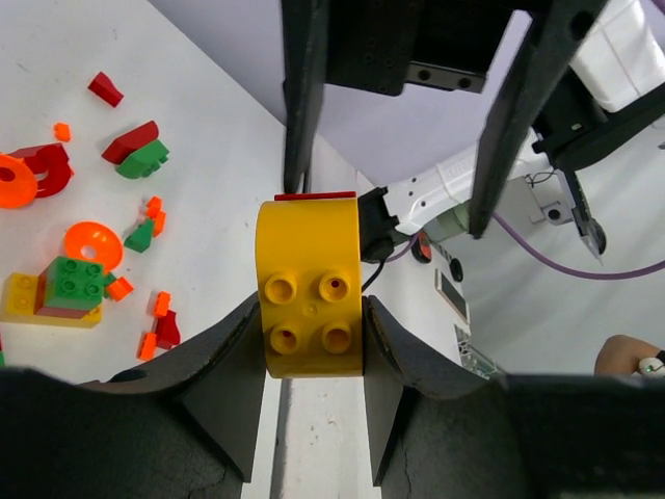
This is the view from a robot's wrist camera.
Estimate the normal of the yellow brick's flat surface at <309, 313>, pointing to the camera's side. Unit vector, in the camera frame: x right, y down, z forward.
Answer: (-0.04, 0.23, -0.97)
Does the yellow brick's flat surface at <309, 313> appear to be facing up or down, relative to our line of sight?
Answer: down
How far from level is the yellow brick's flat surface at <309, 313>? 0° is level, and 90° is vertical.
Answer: 68°
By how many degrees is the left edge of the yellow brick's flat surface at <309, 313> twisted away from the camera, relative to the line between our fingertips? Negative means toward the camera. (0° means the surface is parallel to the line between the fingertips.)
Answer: 2
